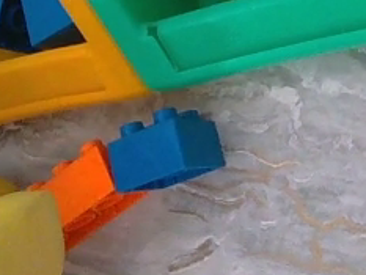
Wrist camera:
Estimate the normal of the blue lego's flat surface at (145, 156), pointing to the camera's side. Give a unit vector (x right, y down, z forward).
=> [-0.52, -0.01, -0.86]
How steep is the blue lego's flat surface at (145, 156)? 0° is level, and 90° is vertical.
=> 1 deg
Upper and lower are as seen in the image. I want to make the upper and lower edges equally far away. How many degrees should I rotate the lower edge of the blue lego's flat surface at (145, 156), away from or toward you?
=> turn it 1 deg toward me
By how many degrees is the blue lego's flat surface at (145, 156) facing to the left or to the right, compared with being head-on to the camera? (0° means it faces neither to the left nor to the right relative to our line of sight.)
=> 34 deg left
